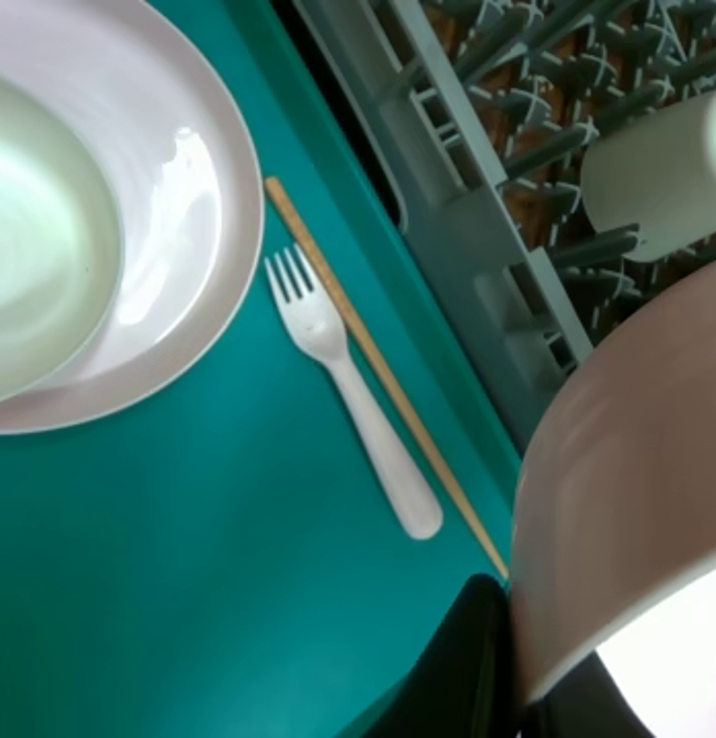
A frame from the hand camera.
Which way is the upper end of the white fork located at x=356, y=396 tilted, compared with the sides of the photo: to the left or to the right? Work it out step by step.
Ends: upper x=276, y=253; lower x=434, y=534
Result: Left.
